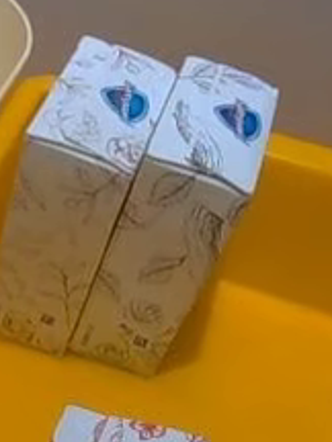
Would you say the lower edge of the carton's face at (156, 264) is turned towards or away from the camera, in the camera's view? Away.
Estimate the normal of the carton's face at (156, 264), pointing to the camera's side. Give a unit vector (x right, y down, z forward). x=-0.19, y=0.61, z=-0.77
